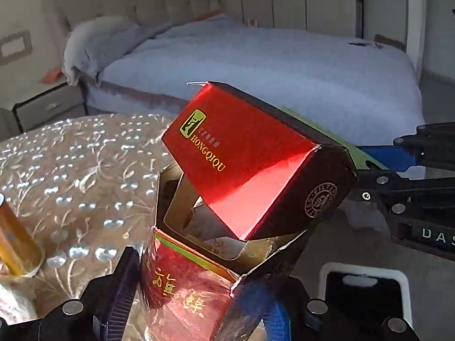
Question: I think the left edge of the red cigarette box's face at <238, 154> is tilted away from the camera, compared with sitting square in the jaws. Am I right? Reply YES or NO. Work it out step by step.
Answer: Normal (right, down, forward): [-0.50, -0.28, -0.82]
Line between the fingertips: [0.99, 0.01, 0.14]
Result: YES

